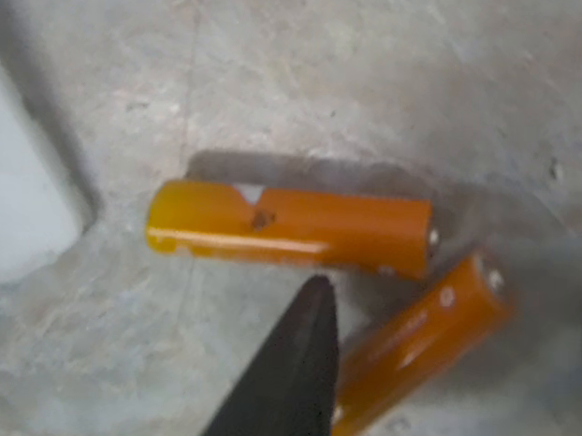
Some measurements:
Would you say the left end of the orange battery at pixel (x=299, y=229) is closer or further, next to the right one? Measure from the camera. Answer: Further
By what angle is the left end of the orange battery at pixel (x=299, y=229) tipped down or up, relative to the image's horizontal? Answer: 7° up
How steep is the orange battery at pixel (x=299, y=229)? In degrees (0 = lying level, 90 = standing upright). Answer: 3°
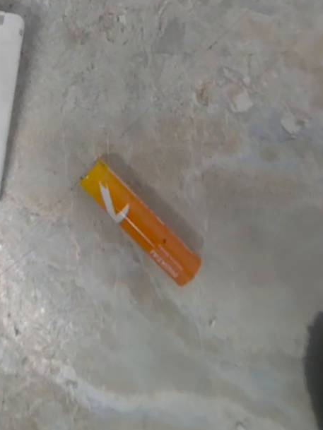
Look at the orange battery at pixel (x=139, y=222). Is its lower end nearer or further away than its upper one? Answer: Further away
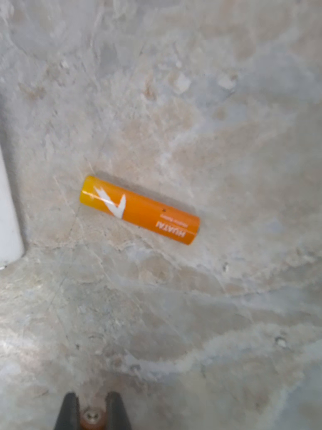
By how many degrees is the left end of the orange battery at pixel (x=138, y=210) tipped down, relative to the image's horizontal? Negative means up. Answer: -22
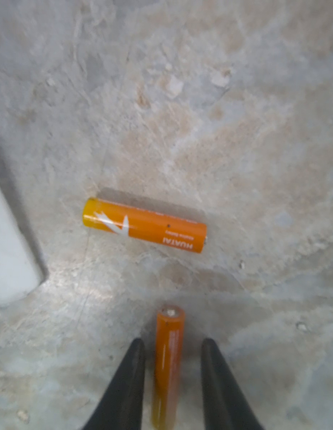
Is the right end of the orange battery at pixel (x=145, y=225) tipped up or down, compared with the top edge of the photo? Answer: Down
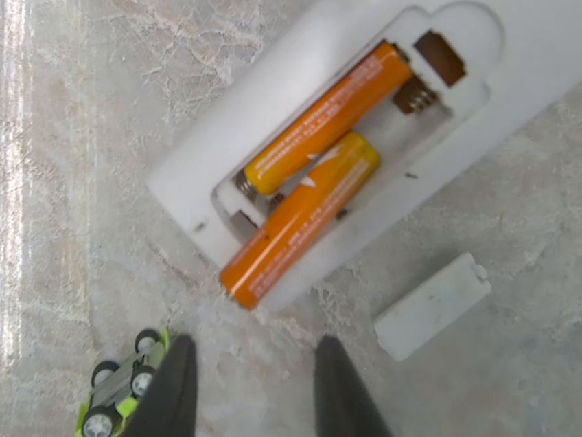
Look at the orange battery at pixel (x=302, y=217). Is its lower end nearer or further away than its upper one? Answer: Further away
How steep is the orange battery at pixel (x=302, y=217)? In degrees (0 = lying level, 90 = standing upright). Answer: 10°
